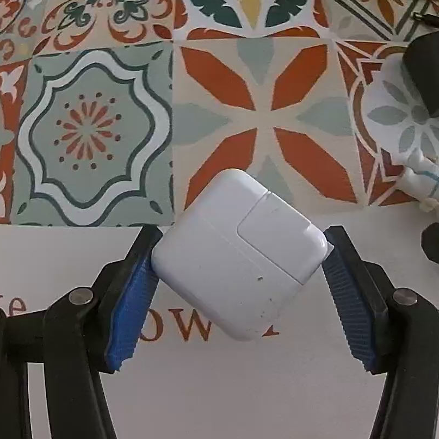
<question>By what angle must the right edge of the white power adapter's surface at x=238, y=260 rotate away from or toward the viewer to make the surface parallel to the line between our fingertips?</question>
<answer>Turn it away from the viewer by 1 degree</answer>
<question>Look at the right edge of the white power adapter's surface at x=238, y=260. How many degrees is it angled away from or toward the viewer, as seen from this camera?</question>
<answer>Toward by 1 degree</answer>
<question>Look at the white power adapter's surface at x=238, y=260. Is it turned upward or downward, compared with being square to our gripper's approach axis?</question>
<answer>Up</answer>
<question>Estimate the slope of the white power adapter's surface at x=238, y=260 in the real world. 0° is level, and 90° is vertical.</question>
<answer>3 degrees</answer>
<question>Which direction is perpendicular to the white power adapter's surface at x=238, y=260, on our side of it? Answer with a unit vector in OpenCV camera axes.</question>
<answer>(-0.06, -0.09, -0.99)</answer>
